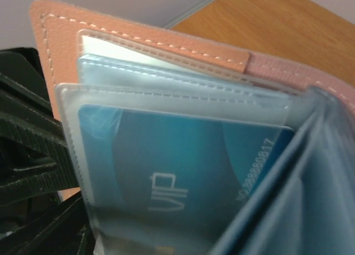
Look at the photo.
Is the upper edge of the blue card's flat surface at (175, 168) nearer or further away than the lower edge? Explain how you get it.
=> Normal (right, down, forward): x=0.03, y=0.47, z=-0.88
Result: Nearer.
